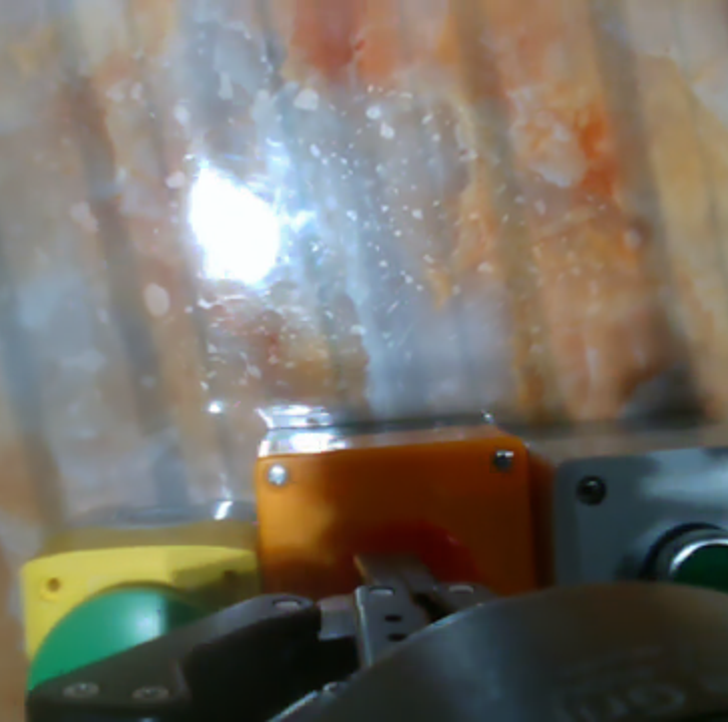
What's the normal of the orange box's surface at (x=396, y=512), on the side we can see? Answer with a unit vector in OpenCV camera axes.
[0.05, -0.02, -1.00]
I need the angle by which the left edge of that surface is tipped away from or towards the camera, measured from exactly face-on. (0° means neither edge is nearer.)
5° towards the camera
